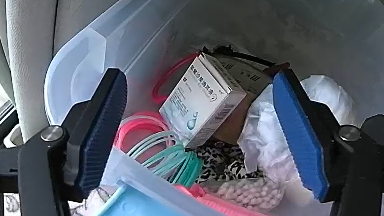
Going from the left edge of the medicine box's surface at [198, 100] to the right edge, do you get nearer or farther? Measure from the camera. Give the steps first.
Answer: Normal (right, down, forward): (-0.61, 0.04, -0.79)
Result: nearer
